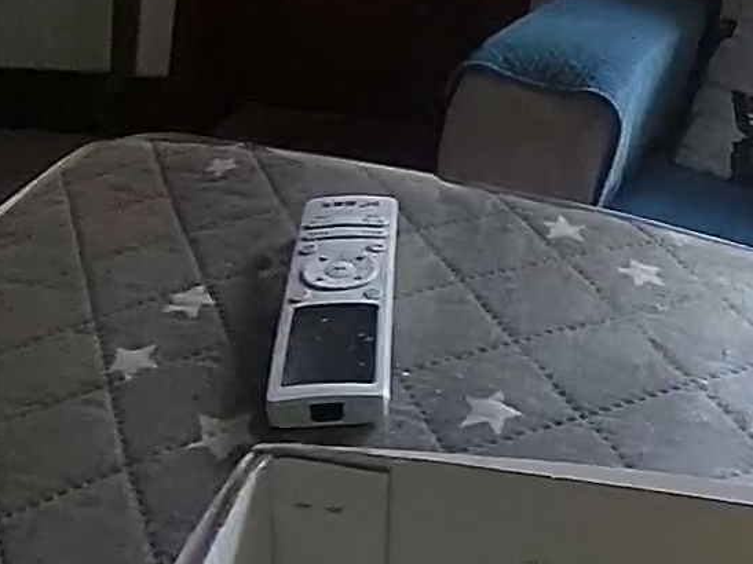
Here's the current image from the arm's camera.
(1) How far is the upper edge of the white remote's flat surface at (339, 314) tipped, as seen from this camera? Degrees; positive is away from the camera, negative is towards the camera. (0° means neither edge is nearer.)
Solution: 58
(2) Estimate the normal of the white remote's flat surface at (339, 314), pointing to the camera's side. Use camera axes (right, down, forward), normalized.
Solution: (0.02, -0.87, -0.50)
